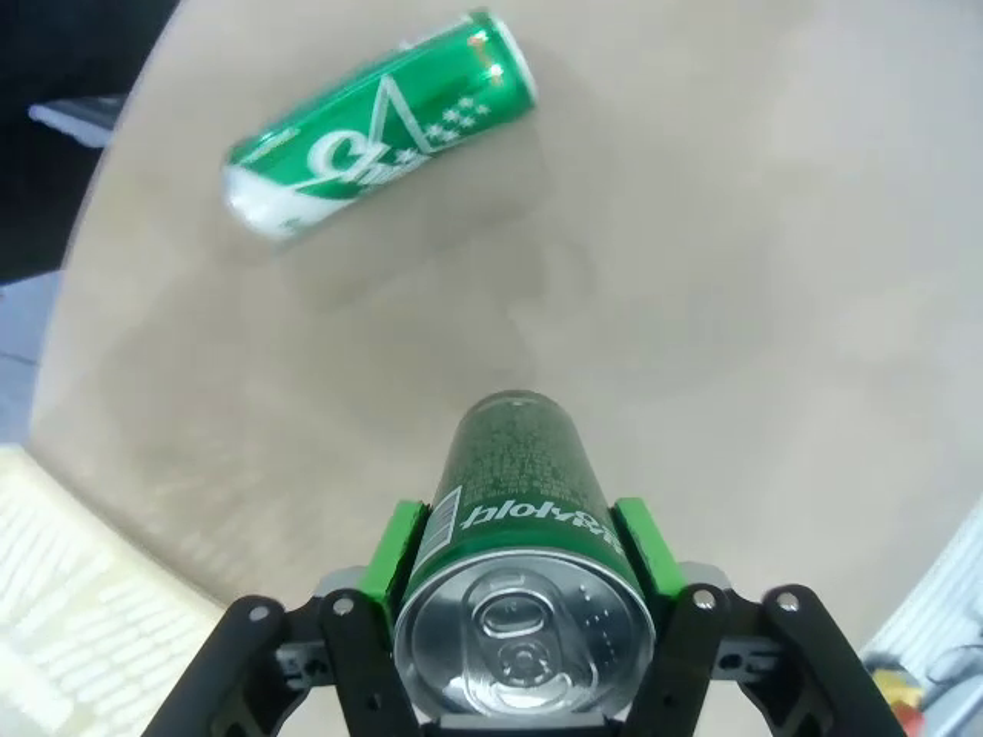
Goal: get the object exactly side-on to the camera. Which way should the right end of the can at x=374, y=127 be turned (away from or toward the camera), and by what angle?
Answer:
turn it away from the camera by 8°
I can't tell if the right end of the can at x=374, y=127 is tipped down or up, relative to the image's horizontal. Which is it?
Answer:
up
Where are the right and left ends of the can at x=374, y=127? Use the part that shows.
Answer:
x=523, y=56 and x=233, y=212
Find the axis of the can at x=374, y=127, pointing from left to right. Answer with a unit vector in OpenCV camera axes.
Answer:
x=0.90, y=-0.41, z=-0.13
